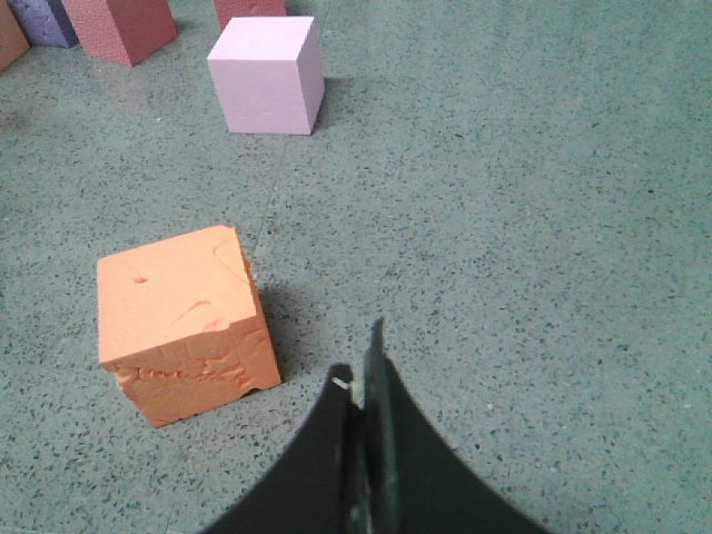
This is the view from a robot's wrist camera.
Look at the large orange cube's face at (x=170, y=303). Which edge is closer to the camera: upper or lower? the lower edge
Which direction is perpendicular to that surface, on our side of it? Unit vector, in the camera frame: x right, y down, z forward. x=-0.06, y=-0.65, z=-0.76
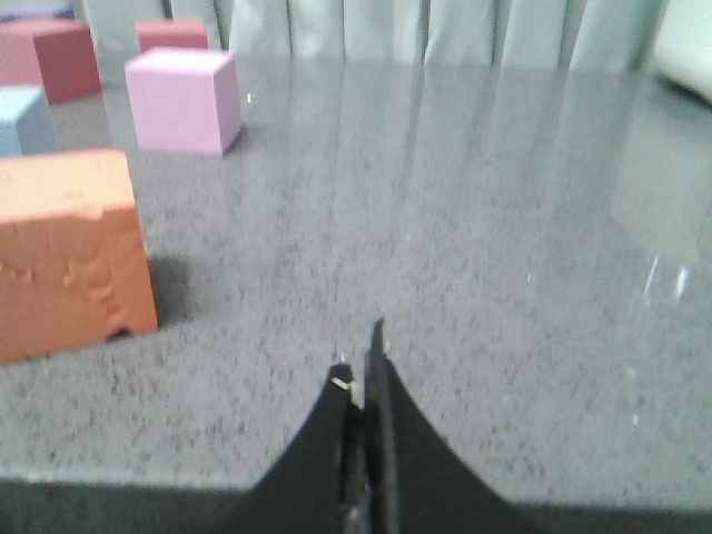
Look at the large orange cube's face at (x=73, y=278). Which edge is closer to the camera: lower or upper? the upper edge
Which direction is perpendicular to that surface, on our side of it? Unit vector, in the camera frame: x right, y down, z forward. x=0.42, y=0.48, z=-0.77
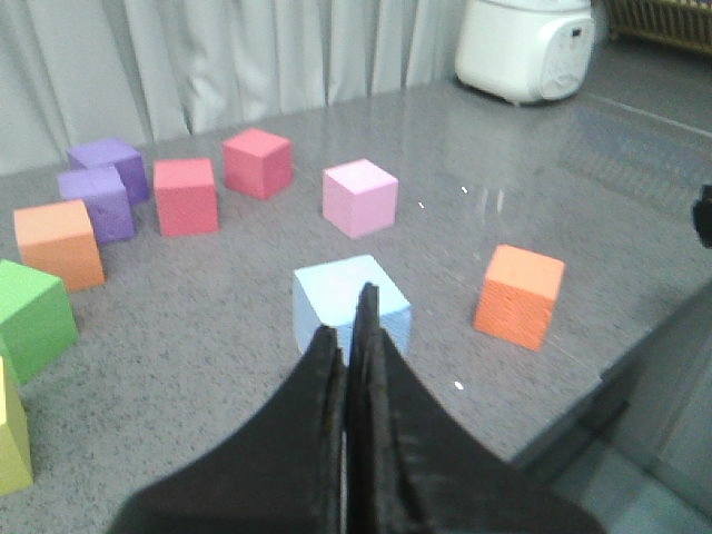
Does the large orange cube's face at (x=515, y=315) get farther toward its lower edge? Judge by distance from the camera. yes
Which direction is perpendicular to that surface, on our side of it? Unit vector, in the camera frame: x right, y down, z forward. x=-0.44, y=0.49, z=-0.75
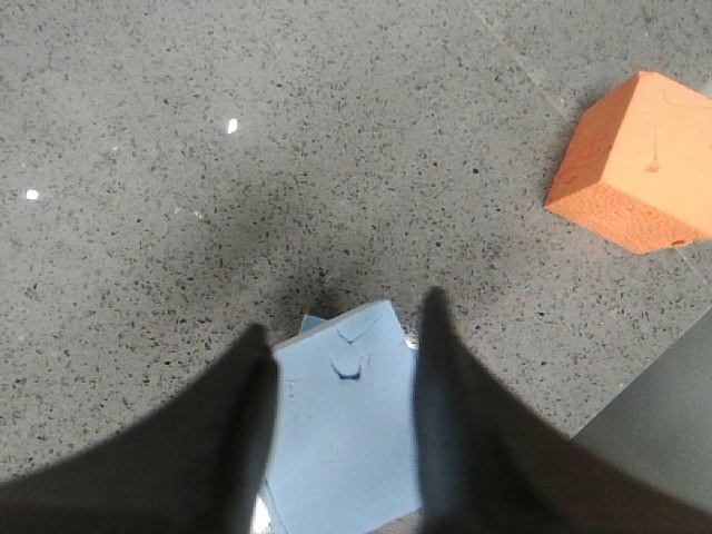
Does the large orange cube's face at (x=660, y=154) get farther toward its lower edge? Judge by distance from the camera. no
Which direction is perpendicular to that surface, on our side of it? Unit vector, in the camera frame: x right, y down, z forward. x=0.09, y=-0.12, z=-0.99
